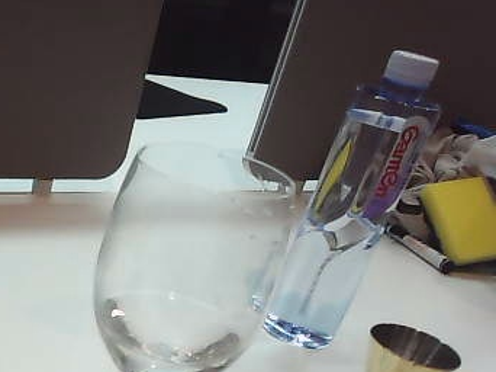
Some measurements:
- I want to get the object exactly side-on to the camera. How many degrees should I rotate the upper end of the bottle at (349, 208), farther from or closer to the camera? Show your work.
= Ends: upper (415, 53); lower (290, 343)
Axis, lower to upper (right, down, forward): x=0.27, y=-0.92, z=-0.27
Result: turn it farther from the camera by 16°
